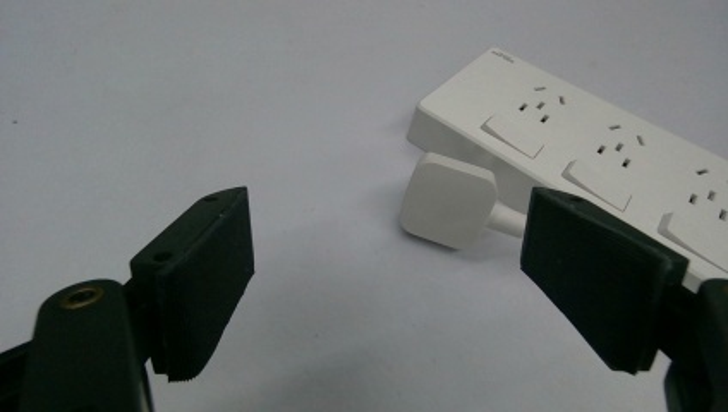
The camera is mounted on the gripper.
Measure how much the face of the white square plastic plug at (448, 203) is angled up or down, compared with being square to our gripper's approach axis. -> down by 6°
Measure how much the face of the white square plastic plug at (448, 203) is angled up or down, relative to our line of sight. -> down by 23°
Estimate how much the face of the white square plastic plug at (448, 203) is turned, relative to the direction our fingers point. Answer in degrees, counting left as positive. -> 14
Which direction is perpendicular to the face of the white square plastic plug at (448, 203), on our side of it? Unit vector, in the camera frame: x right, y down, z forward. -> (-0.25, 0.39, -0.89)
